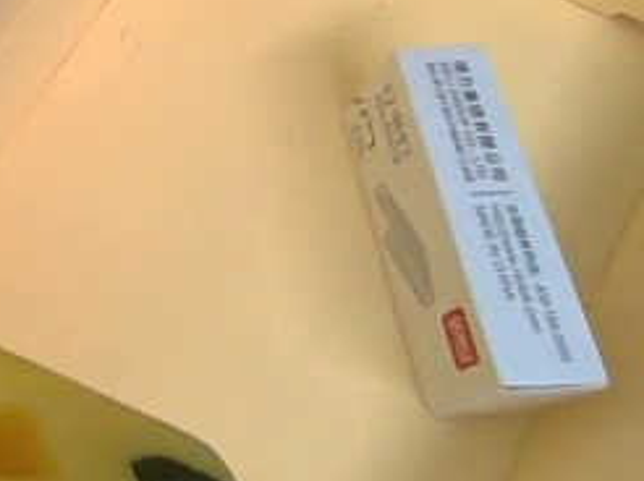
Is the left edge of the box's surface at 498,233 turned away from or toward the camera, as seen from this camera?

toward

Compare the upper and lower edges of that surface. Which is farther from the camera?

upper

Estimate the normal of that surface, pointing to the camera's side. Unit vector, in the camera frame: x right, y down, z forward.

x=0.24, y=-0.29, z=-0.93

